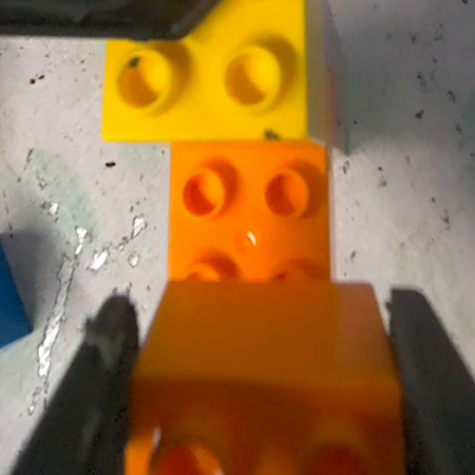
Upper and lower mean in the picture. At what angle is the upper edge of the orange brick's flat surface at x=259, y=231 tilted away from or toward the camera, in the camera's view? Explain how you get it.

Normal (right, down, forward): [-0.10, 0.09, -0.99]
Result: 5 deg toward

